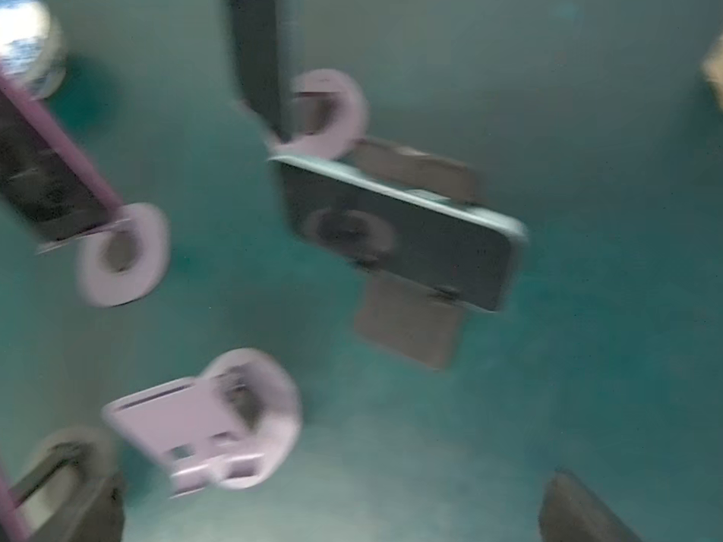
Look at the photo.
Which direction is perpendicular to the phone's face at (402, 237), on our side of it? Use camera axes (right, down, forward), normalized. x=-0.44, y=0.74, z=-0.51
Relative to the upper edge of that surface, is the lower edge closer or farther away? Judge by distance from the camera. farther away
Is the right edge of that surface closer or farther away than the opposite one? closer
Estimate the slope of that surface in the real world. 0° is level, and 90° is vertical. 65°
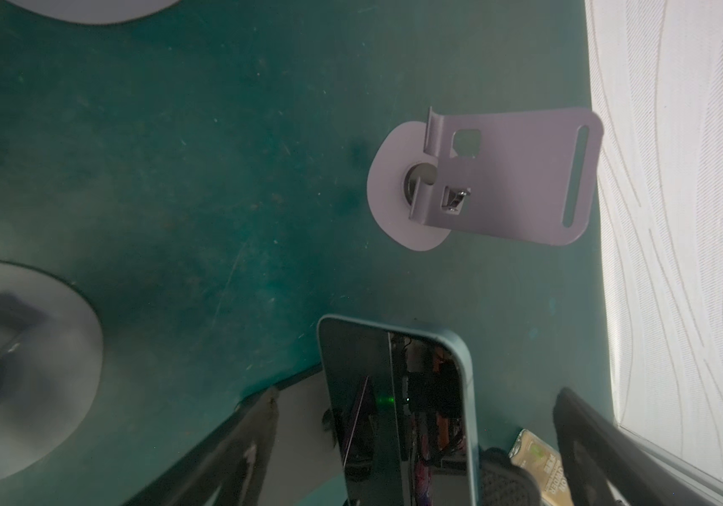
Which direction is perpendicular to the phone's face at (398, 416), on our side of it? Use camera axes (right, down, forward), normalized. x=-0.63, y=0.26, z=-0.73
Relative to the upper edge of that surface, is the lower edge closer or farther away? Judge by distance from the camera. farther away
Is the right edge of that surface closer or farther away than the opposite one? closer
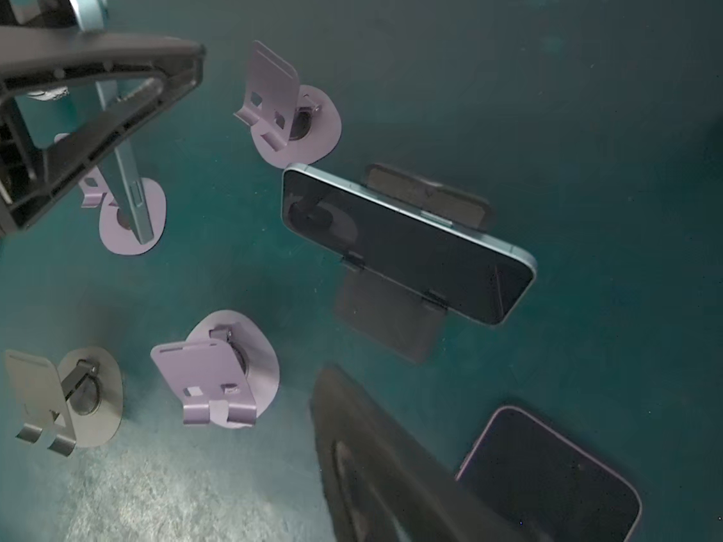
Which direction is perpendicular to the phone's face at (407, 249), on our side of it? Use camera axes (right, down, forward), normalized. x=-0.40, y=0.73, z=-0.55
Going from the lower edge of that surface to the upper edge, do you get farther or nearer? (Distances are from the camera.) nearer
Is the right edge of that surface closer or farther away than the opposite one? closer
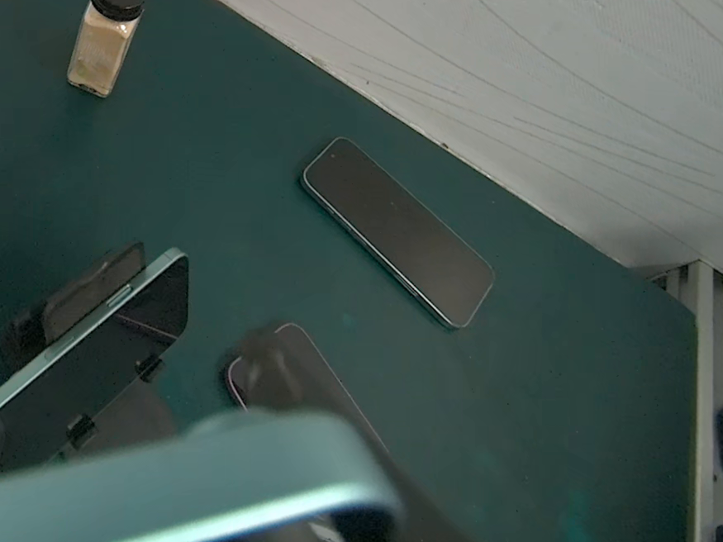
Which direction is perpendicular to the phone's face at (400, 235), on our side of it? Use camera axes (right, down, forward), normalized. x=0.52, y=-0.36, z=-0.77
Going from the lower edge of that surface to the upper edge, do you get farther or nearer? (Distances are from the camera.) farther
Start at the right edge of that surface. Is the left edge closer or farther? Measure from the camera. closer
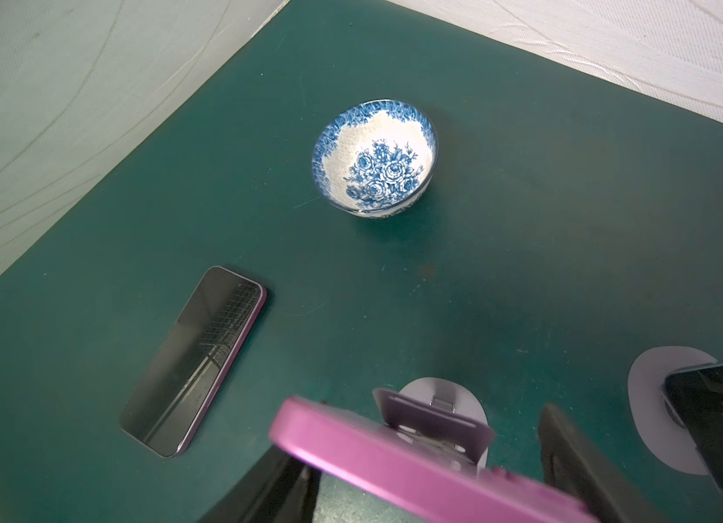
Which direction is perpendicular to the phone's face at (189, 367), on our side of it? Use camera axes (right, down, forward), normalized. x=-0.32, y=-0.32, z=-0.89
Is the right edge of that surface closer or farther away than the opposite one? closer
